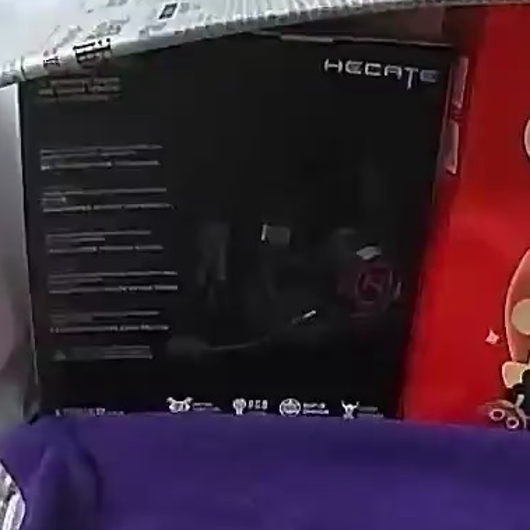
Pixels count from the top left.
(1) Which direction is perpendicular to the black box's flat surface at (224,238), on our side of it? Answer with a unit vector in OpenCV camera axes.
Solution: (0.06, 0.33, -0.94)
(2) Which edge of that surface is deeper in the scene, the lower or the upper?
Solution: The lower edge
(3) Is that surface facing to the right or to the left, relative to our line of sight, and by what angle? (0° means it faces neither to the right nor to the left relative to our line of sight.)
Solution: 2° to the right
